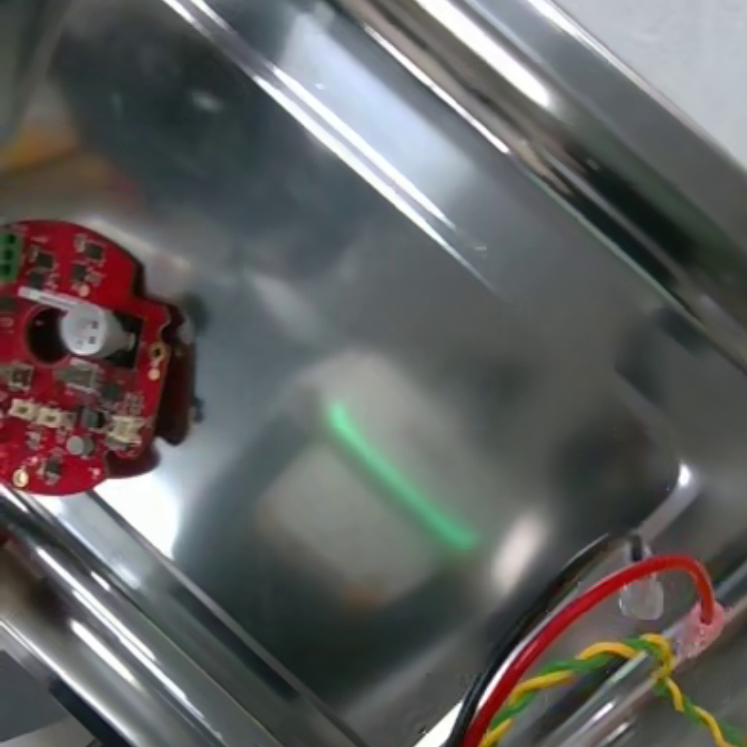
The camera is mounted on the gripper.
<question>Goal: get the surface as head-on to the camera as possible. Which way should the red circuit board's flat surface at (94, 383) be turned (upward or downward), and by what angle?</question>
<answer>turn it downward by 5°</answer>
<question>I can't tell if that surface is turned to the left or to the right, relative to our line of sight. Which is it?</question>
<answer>to the left</answer>
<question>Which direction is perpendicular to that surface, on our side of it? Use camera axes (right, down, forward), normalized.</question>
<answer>(-0.30, -0.11, -0.95)</answer>
